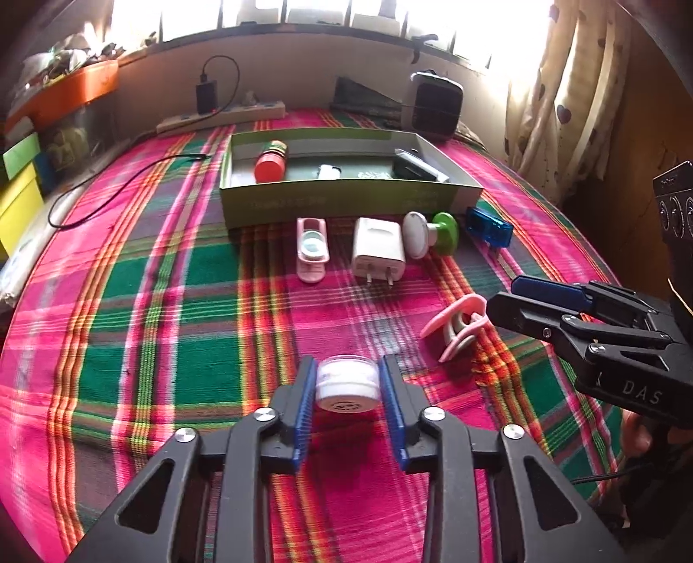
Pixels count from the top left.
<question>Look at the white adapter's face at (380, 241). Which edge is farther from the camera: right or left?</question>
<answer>the right edge</answer>
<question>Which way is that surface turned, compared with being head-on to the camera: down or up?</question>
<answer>up</answer>
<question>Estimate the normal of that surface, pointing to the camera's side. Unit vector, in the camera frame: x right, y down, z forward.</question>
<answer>[0.11, -0.64, -0.76]</answer>
